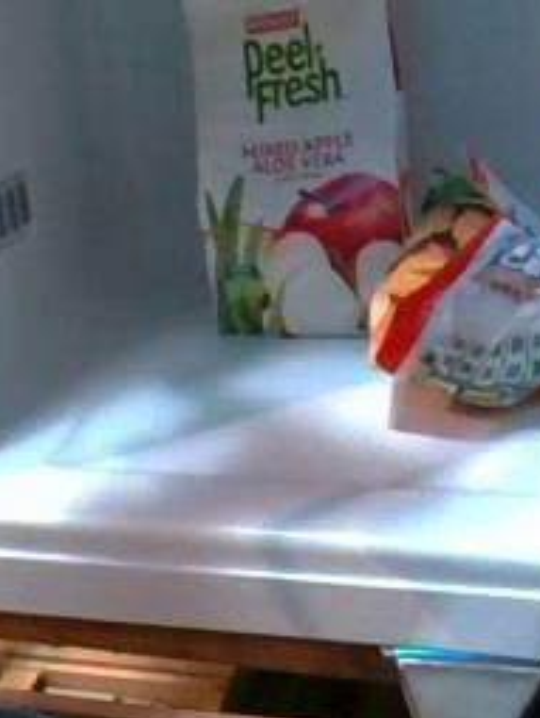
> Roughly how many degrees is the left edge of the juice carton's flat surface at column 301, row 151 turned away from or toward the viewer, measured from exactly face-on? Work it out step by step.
Normal (right, down, forward): [-0.20, -0.03, -0.98]
Result: 10° away
